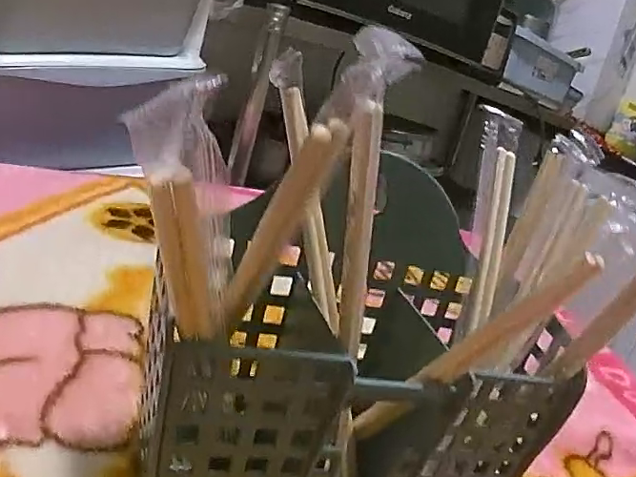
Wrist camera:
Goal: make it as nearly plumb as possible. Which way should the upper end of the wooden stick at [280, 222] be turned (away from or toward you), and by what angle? turn it 17° away from me
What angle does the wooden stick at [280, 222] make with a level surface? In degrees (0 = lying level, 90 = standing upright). 70°
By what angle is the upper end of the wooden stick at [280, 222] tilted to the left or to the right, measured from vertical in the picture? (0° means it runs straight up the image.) 29° right
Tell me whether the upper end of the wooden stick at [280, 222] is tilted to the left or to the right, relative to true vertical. right
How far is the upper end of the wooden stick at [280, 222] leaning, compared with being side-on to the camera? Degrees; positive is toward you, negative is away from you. 38
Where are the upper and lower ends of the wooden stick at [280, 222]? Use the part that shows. [339, 120] and [223, 325]
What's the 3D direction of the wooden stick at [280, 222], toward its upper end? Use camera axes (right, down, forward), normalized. [0.43, -0.69, -0.58]
